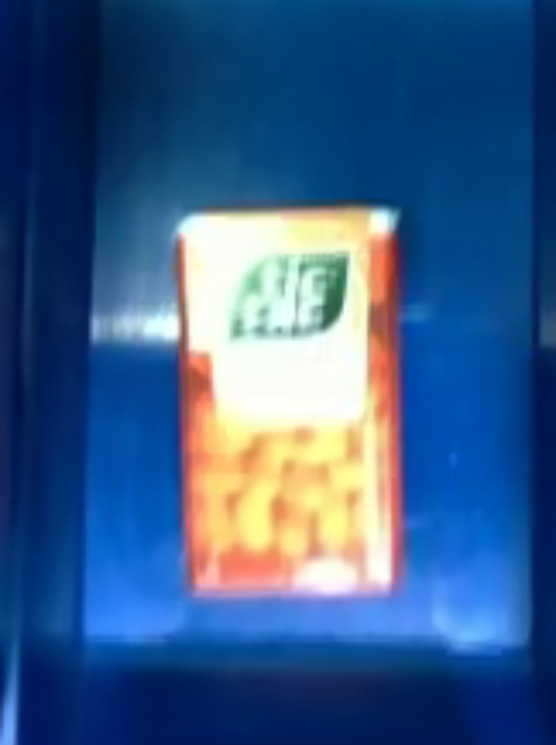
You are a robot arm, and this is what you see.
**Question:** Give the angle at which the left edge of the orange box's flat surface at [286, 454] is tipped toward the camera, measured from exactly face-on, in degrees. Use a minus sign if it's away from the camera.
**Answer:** -3

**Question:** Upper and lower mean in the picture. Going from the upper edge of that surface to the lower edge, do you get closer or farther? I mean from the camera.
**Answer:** Farther.

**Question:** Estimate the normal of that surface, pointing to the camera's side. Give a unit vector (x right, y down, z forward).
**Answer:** x=-0.06, y=0.17, z=-0.98

